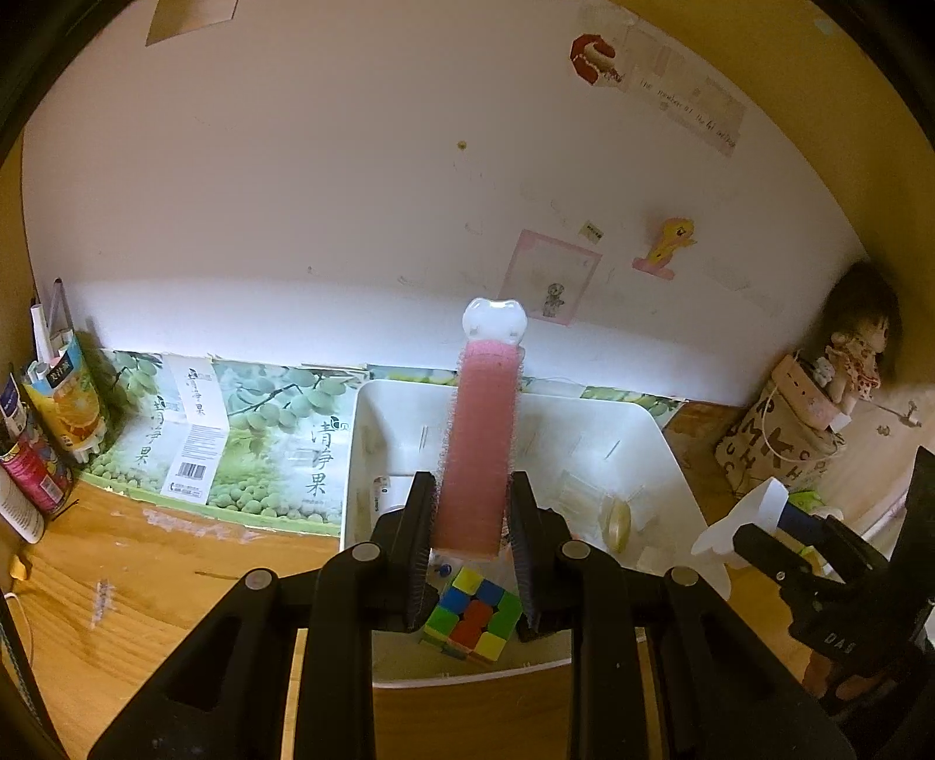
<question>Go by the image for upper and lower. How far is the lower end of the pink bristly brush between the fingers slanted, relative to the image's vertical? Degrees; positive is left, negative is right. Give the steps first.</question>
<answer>Ends: lower (461, 555); upper (500, 298)
Result: 9</answer>
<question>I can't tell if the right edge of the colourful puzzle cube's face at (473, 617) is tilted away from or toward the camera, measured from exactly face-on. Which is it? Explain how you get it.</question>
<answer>Normal (right, down, forward): (0.23, -0.75, -0.62)
Result: away</answer>
